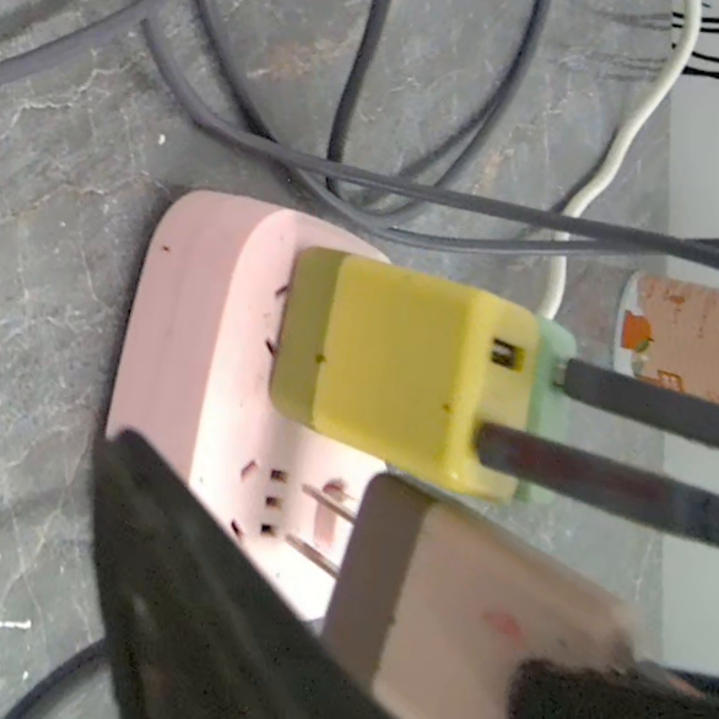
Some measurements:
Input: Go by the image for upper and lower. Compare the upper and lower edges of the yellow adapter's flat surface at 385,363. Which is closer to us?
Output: Lower.
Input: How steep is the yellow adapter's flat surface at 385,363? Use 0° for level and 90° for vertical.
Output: 88°.
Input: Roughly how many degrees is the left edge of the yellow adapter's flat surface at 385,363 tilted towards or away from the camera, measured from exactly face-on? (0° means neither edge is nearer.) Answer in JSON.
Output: {"direction": "away", "degrees": 23}
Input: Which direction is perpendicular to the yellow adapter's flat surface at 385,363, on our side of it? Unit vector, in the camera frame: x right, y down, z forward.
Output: [-0.40, -0.20, -0.90]
